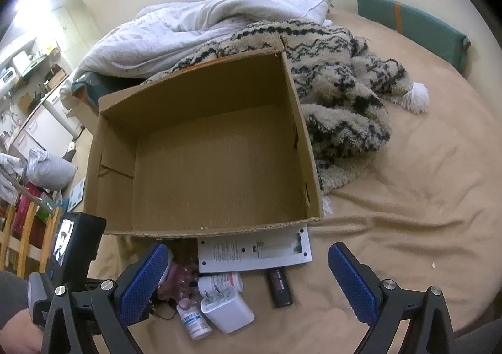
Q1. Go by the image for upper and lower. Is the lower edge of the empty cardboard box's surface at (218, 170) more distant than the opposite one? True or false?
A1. False

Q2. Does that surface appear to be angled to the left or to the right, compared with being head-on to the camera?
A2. Left

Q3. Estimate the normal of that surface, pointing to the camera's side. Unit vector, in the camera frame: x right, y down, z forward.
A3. [-0.19, -0.27, -0.94]

